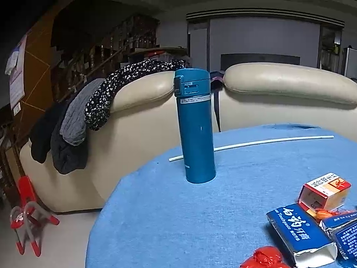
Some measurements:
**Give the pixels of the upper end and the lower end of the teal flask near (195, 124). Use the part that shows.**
(191, 67) and (202, 183)

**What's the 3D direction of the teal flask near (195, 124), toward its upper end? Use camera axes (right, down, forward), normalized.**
(-0.17, -0.94, -0.30)

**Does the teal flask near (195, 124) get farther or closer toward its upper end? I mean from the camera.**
Closer

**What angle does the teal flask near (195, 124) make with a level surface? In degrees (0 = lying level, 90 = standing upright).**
87 degrees

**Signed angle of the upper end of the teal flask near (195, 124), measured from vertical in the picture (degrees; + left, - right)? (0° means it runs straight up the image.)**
6

